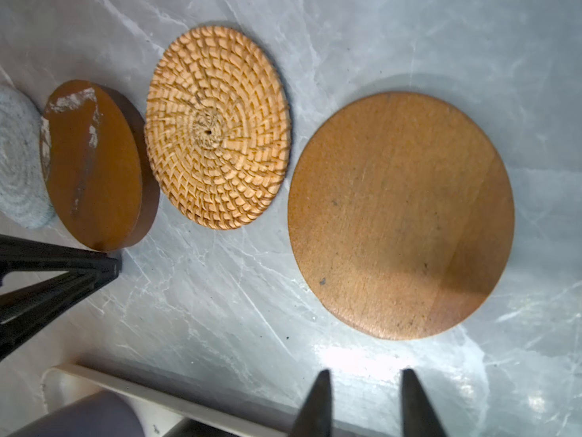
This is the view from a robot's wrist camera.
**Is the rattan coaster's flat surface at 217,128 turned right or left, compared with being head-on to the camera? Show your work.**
Normal (right, down, forward): x=-0.56, y=0.11, z=-0.82
Result: left

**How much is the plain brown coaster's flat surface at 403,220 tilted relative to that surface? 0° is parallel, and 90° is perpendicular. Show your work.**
Normal (right, down, forward): x=-0.56, y=0.13, z=-0.82
Other normal: x=-0.56, y=0.11, z=-0.82
Result: 2 degrees

